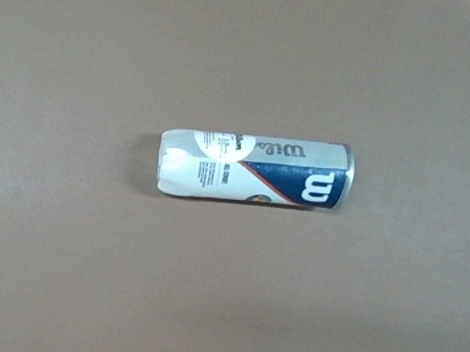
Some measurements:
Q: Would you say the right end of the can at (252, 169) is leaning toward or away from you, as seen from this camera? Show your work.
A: Ends: right (352, 180); left (158, 159)
Axis, left to right (right, down, forward): [0.98, 0.12, 0.18]
Result: Away
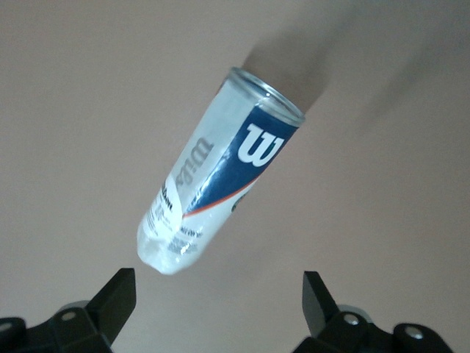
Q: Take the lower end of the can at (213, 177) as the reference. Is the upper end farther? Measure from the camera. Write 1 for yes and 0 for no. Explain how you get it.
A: Ends: upper (270, 86); lower (155, 269)
Axis, lower to upper (right, down, forward): [0.51, -0.75, -0.42]
Result: 0
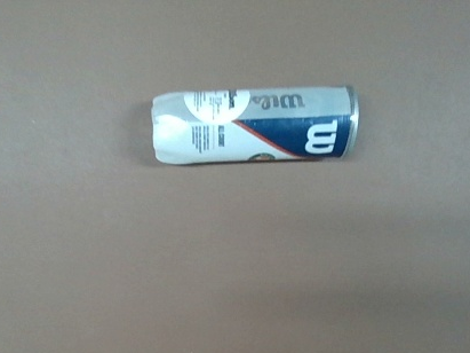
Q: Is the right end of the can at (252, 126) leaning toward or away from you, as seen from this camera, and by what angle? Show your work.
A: Ends: right (358, 123); left (152, 129)
Axis, left to right (right, down, forward): [1.00, -0.02, 0.08]
Result: 7° away
